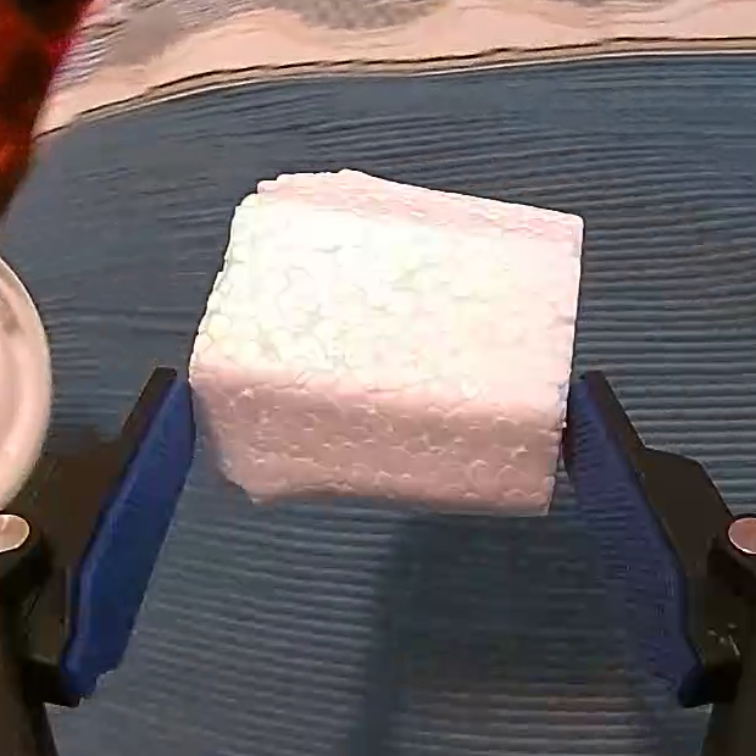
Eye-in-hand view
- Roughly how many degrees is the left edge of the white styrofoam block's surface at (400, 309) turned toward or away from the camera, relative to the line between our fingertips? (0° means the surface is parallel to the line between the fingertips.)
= 0 degrees
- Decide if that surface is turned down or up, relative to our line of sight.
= up
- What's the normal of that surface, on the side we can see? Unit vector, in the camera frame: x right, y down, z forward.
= (0.00, -0.40, -0.92)
